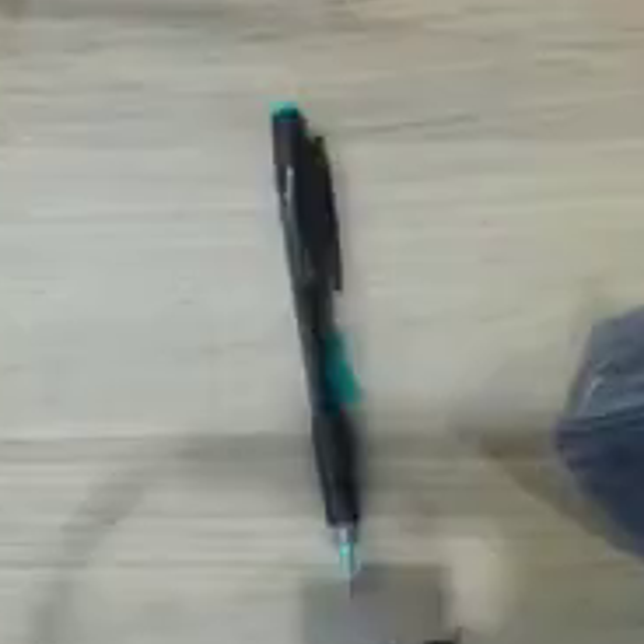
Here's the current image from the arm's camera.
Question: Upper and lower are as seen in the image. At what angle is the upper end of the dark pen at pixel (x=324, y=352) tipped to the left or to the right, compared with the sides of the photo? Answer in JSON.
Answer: {"direction": "left", "degrees": 6}

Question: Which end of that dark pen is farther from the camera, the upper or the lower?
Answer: The upper end.

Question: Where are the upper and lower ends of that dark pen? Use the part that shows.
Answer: (x=296, y=105) and (x=350, y=582)

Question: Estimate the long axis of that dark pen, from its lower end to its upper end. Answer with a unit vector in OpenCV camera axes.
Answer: x=-0.10, y=-0.98, z=0.16

